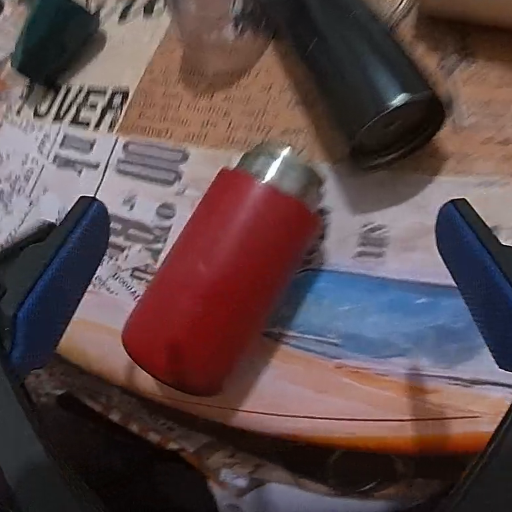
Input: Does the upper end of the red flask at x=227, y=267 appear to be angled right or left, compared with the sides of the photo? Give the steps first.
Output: Ends: upper x=292, y=147; lower x=160, y=382
Result: Right.
